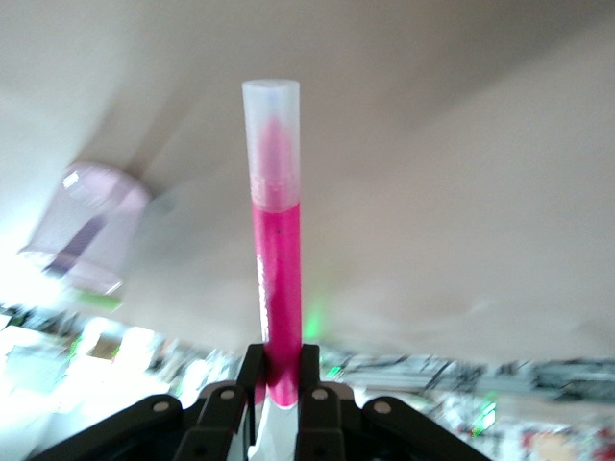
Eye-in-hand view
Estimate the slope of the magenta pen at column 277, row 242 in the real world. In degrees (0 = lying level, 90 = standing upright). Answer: 35 degrees
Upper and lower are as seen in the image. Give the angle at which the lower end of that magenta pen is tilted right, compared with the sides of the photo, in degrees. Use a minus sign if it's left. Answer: 3
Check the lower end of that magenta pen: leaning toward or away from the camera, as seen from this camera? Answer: away
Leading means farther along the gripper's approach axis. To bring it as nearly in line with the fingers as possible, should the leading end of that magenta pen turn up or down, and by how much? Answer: turn it up by 69 degrees
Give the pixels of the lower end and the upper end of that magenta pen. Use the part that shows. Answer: column 285, row 407 and column 270, row 80
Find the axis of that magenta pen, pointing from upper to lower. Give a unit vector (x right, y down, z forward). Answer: (0.00, 0.89, 0.45)
